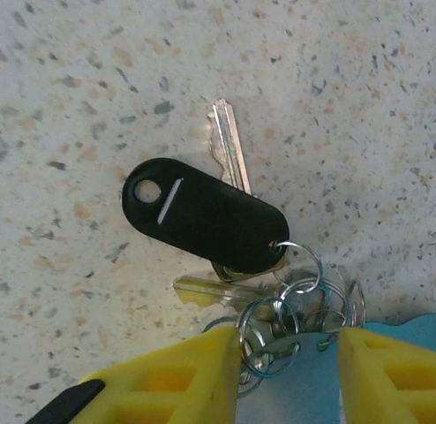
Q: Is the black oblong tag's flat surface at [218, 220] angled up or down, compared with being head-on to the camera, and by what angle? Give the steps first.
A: Normal (right, down, forward): (0.18, 0.15, -0.97)
Result: 10° down.
